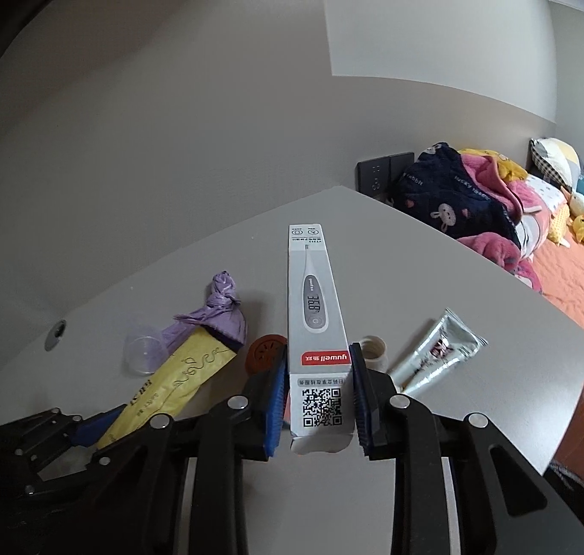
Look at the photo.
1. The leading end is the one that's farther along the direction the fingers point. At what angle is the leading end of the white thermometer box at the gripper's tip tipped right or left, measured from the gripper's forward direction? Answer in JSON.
{"direction": "left", "degrees": 5}
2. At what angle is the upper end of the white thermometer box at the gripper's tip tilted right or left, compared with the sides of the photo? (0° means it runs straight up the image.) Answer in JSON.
{"direction": "left", "degrees": 5}
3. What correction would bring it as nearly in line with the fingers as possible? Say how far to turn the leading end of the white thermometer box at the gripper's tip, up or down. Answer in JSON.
{"turn": "down", "degrees": 25}
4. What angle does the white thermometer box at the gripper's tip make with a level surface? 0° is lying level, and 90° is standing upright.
3°
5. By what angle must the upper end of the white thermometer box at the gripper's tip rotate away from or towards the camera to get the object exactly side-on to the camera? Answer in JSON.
{"turn": "towards", "degrees": 49}
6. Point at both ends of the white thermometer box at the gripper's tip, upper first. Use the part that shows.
x=307, y=224 and x=328, y=452
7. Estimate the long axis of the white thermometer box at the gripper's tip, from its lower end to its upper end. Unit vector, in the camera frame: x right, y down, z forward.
[0.00, -0.61, 0.79]
